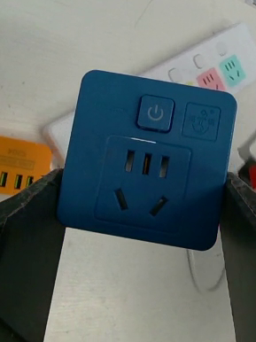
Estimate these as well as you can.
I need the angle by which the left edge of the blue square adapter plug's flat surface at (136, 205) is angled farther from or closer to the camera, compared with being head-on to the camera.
farther from the camera by 3°
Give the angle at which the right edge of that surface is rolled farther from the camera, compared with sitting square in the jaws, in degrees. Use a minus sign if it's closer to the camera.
1
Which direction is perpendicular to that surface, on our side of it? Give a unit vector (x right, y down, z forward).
[-0.07, -0.04, -1.00]
